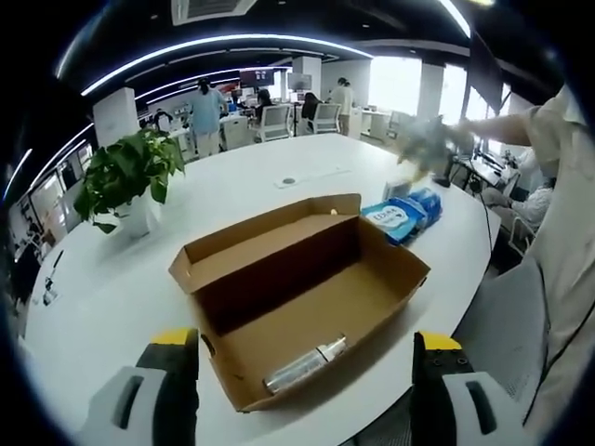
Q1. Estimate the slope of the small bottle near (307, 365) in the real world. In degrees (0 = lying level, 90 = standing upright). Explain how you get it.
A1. Ends: left (266, 387); right (346, 339)
Axis, right to left (right, down, forward): x=-0.85, y=0.30, z=-0.44
Up: x=-0.03, y=-0.79, z=-0.61
Result: 3°

